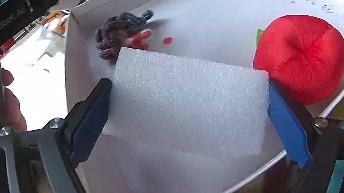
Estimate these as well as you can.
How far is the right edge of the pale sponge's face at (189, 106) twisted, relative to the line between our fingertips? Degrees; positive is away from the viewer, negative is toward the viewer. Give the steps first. Normal (right, down, forward): x=-0.09, y=-0.03, z=-1.00
Line between the fingertips: x=1.00, y=0.02, z=-0.07
Result: -1
